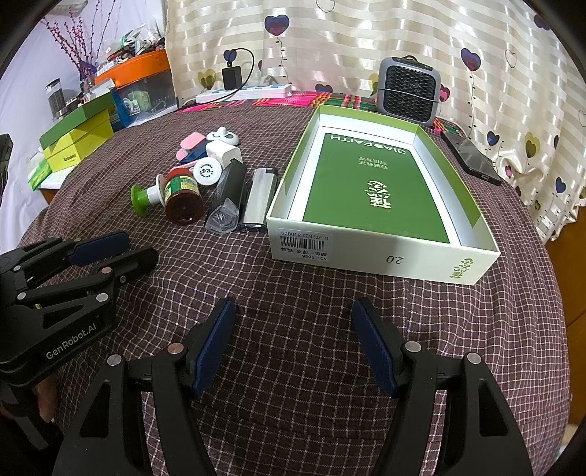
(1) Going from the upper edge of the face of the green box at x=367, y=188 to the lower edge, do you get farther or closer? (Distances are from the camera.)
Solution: closer
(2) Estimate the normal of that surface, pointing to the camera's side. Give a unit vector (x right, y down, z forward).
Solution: [0.00, -0.67, -0.74]
